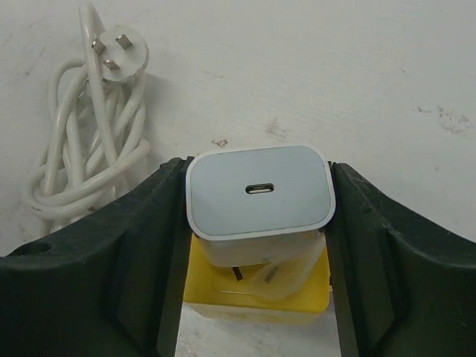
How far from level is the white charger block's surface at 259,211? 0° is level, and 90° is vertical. 4°
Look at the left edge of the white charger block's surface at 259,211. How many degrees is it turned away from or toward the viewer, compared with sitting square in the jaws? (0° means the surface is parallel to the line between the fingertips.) 1° toward
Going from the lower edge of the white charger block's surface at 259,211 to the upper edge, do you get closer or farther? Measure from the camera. Farther
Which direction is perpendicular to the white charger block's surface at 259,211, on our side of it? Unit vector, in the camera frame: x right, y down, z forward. x=-0.05, y=-0.27, z=-0.96
